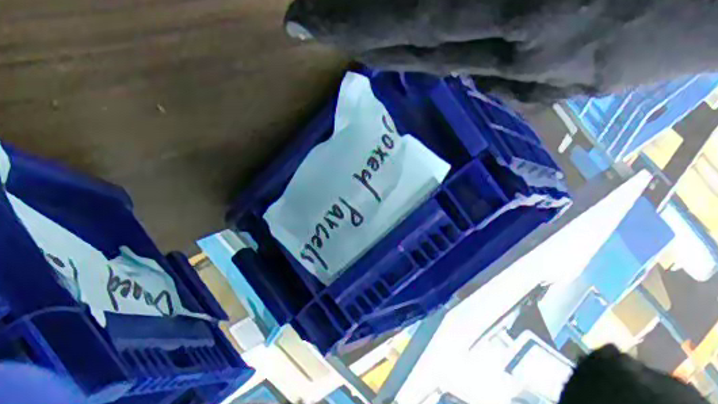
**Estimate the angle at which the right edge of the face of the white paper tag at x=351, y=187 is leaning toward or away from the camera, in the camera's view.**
22 degrees toward

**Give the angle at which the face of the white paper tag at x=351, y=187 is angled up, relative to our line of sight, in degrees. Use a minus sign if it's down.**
-9

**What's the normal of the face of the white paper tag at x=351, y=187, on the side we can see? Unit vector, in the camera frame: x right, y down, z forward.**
(-0.37, 0.16, -0.92)

